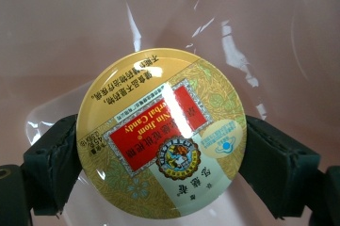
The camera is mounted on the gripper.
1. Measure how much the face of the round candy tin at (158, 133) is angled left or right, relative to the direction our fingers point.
2 degrees right
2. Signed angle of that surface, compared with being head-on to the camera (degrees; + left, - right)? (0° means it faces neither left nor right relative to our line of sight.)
-7
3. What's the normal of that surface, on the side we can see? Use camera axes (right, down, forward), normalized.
(0.18, -0.02, -0.98)
